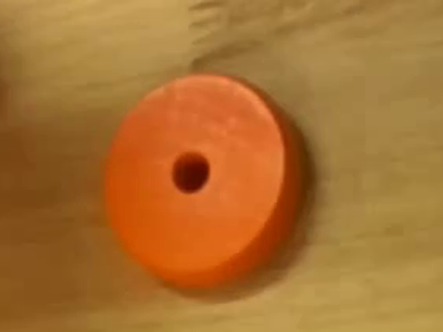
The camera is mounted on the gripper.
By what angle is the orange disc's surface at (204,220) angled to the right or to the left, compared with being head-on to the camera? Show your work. Normal (right, down, forward): (-0.31, -0.26, -0.91)
Result: left by 19°
